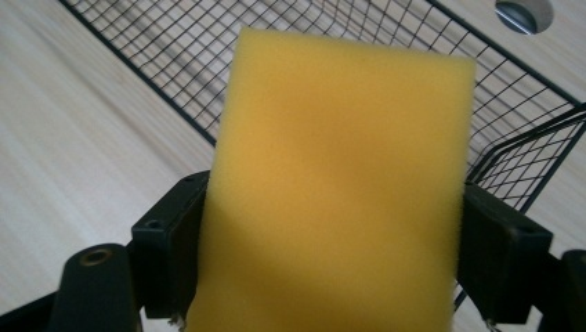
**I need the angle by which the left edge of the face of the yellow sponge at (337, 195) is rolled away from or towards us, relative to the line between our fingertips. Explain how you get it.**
Normal (right, down, forward): x=-0.03, y=-0.07, z=-1.00
Line between the fingertips: x=1.00, y=0.01, z=0.01
Result: 2° away

